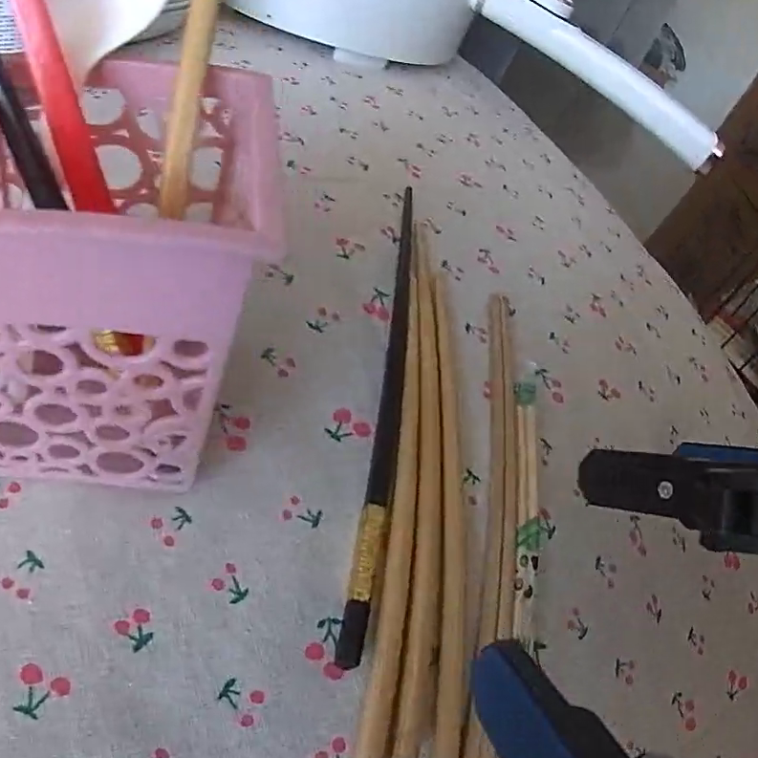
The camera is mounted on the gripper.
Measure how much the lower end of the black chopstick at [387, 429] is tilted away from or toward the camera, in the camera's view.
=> 46 degrees toward
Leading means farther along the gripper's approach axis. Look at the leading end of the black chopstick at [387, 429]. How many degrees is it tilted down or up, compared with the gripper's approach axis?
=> 45 degrees up
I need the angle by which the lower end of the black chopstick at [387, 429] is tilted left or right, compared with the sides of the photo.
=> 7 degrees left
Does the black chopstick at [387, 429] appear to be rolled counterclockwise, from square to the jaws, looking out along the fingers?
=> no
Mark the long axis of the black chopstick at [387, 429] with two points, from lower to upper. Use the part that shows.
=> [346, 669] and [409, 187]
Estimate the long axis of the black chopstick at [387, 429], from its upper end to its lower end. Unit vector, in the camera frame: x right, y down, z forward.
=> [-0.11, 0.73, -0.67]
